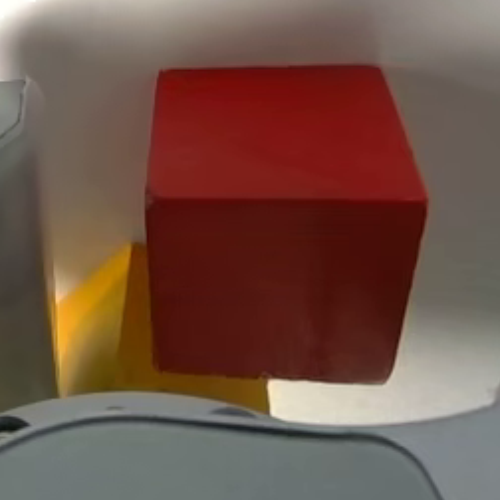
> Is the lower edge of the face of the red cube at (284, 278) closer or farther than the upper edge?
farther
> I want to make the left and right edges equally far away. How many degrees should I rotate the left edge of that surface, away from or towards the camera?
turn it 5 deg away from the camera
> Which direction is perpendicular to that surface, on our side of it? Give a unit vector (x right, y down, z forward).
x=0.04, y=0.59, z=-0.81
